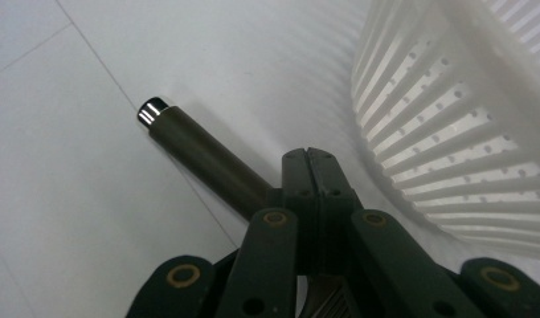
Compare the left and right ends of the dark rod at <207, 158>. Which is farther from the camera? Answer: The left end
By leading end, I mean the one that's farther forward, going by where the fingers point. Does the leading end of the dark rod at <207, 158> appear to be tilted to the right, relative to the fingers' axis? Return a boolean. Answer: False
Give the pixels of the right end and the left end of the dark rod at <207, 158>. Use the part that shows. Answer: <265, 207> and <143, 105>
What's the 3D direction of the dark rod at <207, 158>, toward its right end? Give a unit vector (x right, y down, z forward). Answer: [0.77, 0.63, -0.10]
